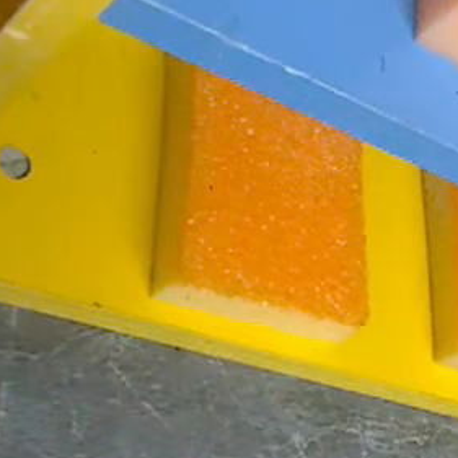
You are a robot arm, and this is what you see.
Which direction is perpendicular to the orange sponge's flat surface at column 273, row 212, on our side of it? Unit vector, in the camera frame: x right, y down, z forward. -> x=0.51, y=-0.35, z=-0.79
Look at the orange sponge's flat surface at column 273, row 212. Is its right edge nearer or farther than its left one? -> farther
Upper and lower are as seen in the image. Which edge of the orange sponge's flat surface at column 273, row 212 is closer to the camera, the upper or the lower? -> the lower edge
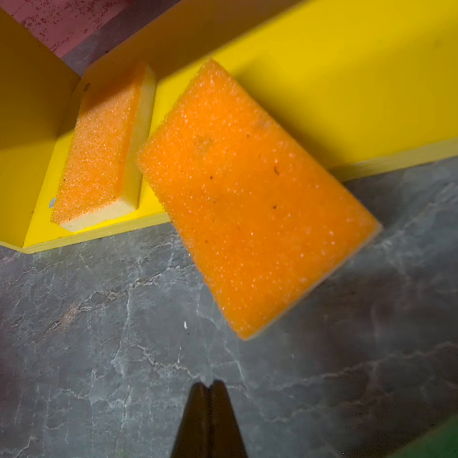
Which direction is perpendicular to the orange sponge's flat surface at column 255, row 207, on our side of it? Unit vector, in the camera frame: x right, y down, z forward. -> x=-0.50, y=-0.24, z=-0.83
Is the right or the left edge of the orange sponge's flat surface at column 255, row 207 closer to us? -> the right edge
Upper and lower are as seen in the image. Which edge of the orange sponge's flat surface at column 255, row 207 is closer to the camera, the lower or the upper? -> the lower edge
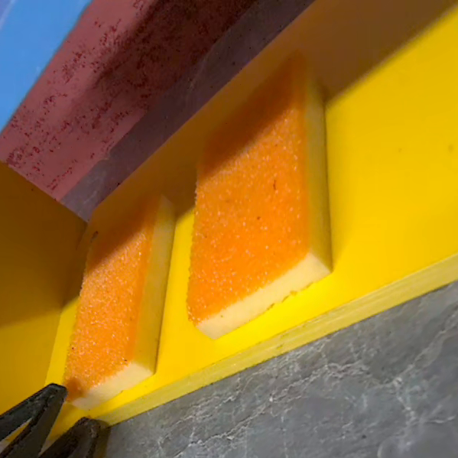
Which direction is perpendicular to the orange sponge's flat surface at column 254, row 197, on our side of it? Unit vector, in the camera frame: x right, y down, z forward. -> x=-0.70, y=-0.52, z=-0.49
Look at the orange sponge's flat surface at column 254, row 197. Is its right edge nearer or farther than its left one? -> nearer
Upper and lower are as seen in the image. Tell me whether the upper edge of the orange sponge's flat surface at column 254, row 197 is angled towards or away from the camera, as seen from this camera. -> away from the camera
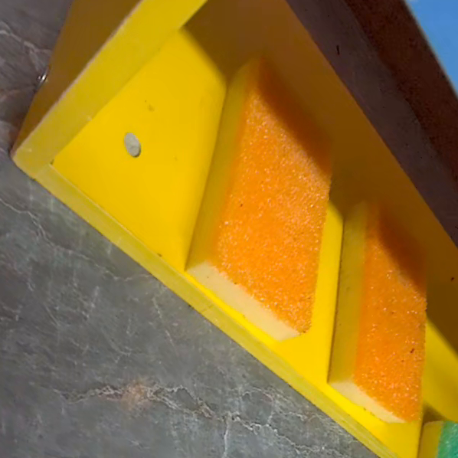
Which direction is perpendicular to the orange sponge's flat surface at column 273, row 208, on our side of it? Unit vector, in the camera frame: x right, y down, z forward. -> x=0.73, y=-0.33, z=-0.60
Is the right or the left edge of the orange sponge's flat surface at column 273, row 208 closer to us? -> the left edge
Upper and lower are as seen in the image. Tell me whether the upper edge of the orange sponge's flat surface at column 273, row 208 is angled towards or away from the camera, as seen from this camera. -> away from the camera
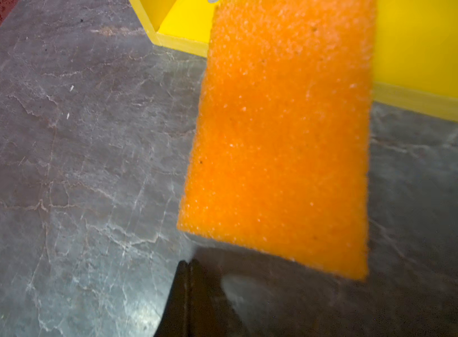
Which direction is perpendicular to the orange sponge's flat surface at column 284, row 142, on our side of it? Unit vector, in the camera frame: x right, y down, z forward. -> x=-0.14, y=-0.17, z=-0.98
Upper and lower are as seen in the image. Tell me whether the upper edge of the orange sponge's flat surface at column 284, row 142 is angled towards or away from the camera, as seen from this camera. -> away from the camera
